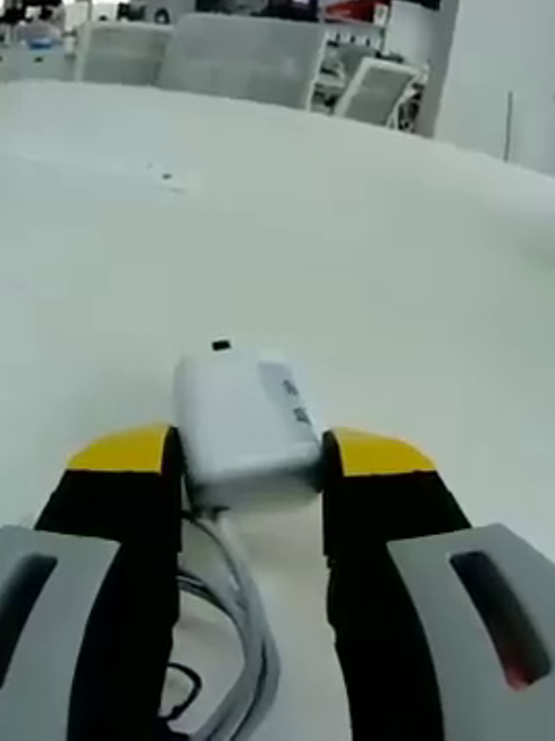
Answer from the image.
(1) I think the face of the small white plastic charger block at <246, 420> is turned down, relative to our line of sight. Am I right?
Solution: No
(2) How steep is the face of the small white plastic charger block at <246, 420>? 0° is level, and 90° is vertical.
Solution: 10°
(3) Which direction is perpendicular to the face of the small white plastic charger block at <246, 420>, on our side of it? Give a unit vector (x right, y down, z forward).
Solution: [0.02, -0.77, -0.64]
